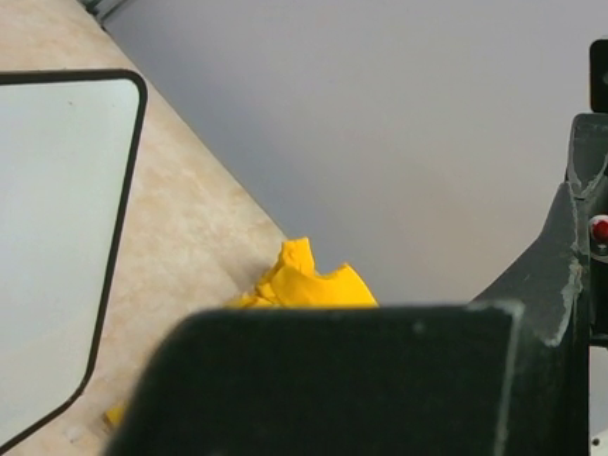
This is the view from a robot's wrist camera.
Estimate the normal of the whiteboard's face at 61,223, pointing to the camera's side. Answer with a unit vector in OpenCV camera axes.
x=0.90, y=0.28, z=-0.33

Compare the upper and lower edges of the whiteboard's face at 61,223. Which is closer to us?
the upper edge

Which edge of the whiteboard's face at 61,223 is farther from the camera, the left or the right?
the right edge

